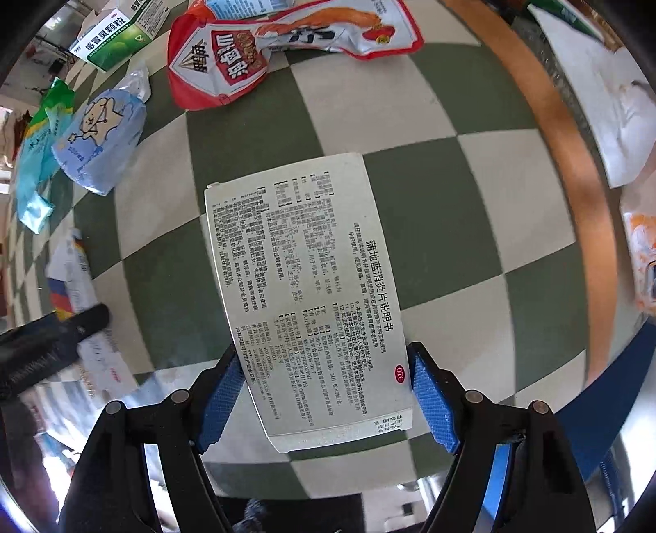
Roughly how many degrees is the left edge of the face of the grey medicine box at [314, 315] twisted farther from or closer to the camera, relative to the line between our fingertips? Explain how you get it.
Normal (right, down, forward): (0.03, -0.03, -1.00)
Line between the fingertips: (1.00, 0.00, 0.01)
Result: 1° closer
